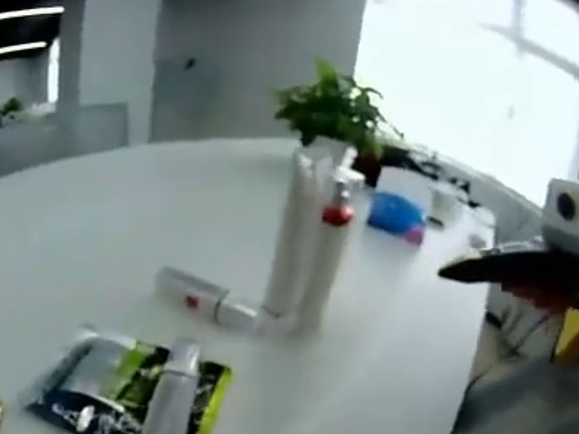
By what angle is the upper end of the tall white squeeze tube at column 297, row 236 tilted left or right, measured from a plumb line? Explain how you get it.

Ends: upper column 315, row 153; lower column 276, row 319
Axis, lower to upper (right, down, forward): x=0.21, y=-0.93, z=-0.31
Up: x=0.20, y=-0.91, z=-0.36
Result: 0 degrees.

